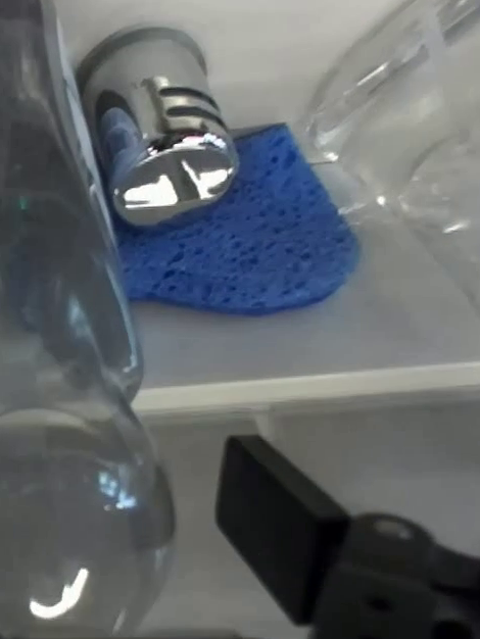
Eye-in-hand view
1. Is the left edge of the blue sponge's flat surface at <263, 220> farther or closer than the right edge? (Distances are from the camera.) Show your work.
Normal (right, down, forward): x=0.29, y=-0.60, z=-0.74
Result: closer
